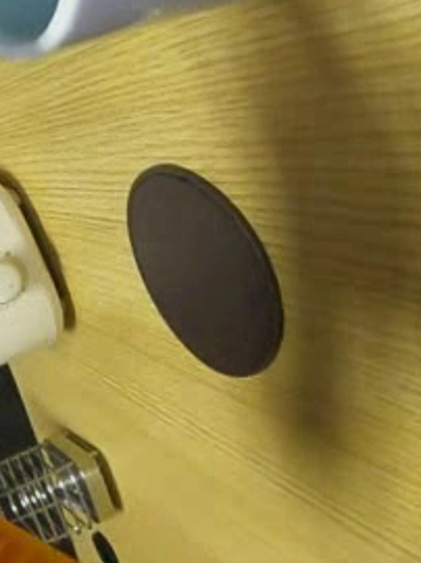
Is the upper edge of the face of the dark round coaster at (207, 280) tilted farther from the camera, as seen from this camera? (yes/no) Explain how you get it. Normal (right, down, forward): x=-0.73, y=0.42, z=-0.54
Result: No.
